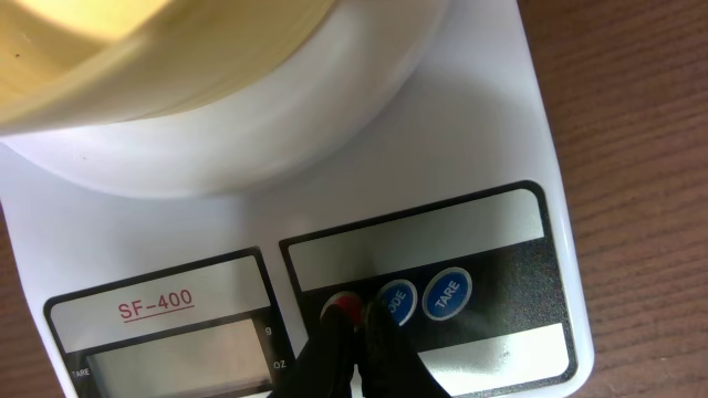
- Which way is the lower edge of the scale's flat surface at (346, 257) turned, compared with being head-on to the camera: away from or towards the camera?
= Away from the camera
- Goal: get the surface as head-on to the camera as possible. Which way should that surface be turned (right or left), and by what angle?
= Turn it right by 6 deg
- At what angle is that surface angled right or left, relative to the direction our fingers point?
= Left by 4 deg
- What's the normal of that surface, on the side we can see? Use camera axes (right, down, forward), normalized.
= (-0.08, 0.12, -0.99)
